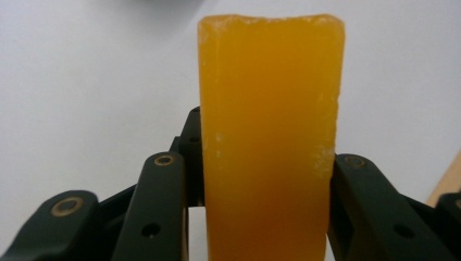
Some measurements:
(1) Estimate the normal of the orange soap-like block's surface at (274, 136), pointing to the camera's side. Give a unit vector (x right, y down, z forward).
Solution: x=0.01, y=0.23, z=-0.97
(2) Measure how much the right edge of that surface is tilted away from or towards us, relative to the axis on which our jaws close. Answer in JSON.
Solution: {"direction": "away", "degrees": 1}
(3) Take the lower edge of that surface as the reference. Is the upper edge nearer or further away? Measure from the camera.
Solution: nearer
